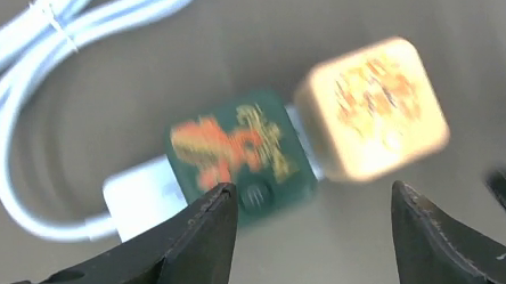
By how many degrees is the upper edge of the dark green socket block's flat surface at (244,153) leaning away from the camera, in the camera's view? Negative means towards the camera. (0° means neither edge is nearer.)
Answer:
4
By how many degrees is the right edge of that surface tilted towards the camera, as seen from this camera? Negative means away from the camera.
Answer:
-1
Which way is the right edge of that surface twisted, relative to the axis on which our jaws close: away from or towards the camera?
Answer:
Away.
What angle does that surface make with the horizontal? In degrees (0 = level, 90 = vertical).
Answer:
1°.
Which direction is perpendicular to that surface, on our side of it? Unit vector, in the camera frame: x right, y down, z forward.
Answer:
x=0.04, y=-0.09, z=-0.99
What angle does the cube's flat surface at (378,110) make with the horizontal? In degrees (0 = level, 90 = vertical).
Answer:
1°.
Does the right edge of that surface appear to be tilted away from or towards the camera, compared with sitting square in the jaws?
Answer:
Away.
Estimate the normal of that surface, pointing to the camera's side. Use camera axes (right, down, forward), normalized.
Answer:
x=0.03, y=-0.08, z=-1.00
